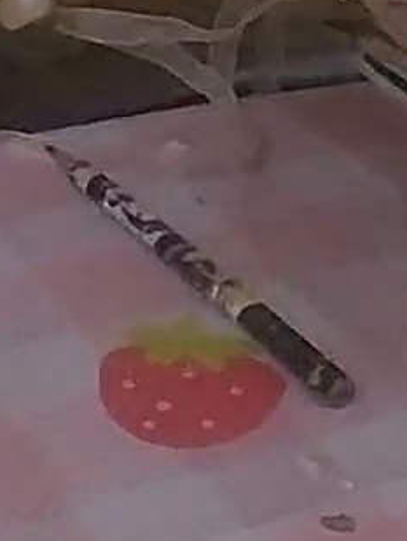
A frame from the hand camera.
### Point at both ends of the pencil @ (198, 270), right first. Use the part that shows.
(350, 402) and (41, 144)

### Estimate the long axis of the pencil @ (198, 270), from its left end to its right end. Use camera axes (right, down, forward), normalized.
x=0.55, y=0.47, z=-0.69

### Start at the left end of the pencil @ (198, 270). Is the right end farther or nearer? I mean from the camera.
nearer

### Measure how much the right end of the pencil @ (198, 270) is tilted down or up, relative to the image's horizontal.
down by 40°

